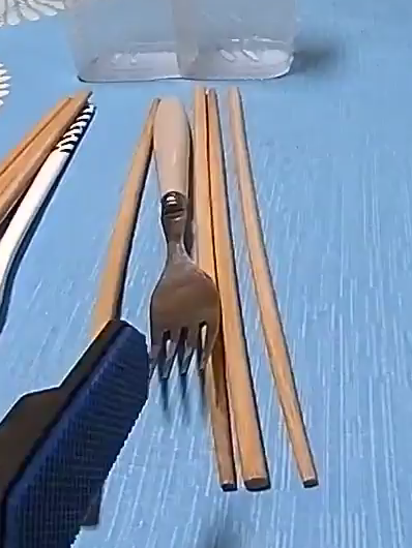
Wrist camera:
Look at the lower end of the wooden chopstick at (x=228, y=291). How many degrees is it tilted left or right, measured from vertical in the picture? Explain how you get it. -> Ends: lower (x=255, y=490); upper (x=213, y=90)
Result: Right by 6 degrees.
